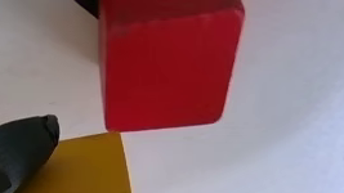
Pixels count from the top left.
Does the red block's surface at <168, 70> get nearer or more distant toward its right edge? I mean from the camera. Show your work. Normal (right, down, forward): (0.13, 0.58, -0.80)
Result: More distant.
